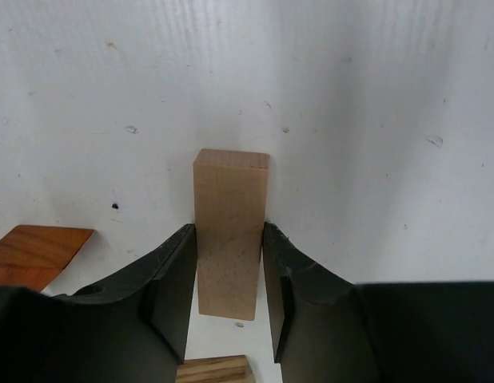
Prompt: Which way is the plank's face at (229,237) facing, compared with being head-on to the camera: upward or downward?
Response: Down.

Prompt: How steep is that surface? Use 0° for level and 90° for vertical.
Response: 3 degrees.

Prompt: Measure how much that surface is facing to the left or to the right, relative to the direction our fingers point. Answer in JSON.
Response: {"direction": "left", "degrees": 6}

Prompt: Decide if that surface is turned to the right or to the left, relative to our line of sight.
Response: Left.

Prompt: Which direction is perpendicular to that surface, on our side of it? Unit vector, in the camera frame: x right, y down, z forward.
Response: [-0.08, 0.46, -0.88]

